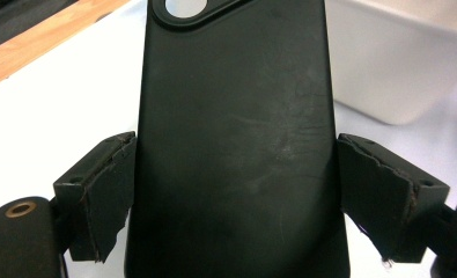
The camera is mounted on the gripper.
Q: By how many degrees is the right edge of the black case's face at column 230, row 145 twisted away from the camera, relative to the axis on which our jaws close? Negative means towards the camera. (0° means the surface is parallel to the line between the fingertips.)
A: -2
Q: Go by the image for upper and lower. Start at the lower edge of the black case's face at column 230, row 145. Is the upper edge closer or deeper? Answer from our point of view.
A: Deeper
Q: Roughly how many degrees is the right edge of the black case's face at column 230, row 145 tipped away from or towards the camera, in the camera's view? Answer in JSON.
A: {"direction": "away", "degrees": 3}
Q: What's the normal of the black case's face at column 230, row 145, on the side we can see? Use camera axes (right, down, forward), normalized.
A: x=0.03, y=-0.17, z=-0.99
